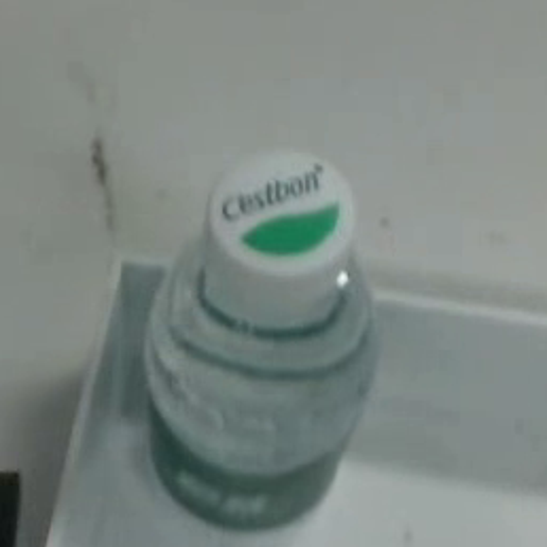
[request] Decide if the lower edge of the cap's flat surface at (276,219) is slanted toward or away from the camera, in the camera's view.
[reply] Toward
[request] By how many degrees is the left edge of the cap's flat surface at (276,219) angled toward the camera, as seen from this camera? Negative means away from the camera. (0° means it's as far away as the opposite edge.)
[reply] 2
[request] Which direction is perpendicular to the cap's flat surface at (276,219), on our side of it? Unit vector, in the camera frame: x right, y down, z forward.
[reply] [0.03, -0.32, -0.95]
